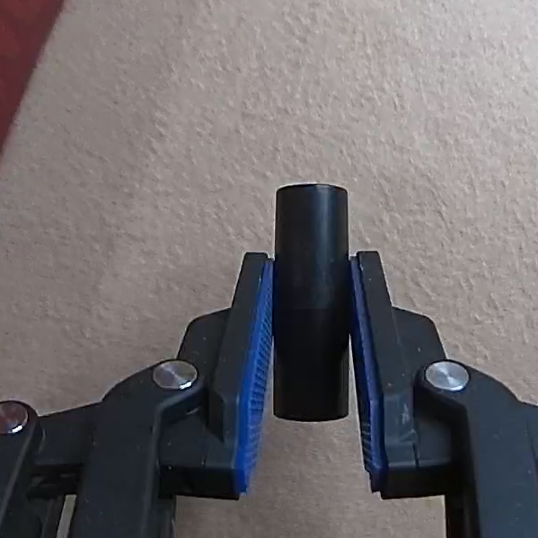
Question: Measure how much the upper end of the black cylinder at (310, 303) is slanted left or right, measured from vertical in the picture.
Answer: 1° left

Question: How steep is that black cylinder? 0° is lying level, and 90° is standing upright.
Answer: 8°

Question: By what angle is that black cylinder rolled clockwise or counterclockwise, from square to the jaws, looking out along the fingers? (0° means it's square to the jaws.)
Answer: 2° counterclockwise

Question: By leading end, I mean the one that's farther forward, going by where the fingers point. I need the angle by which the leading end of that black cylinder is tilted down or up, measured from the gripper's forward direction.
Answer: 60° up

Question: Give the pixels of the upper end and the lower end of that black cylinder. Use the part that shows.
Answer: (308, 183) and (313, 422)

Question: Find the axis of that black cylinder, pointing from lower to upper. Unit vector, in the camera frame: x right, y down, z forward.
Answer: (-0.01, -1.00, 0.01)

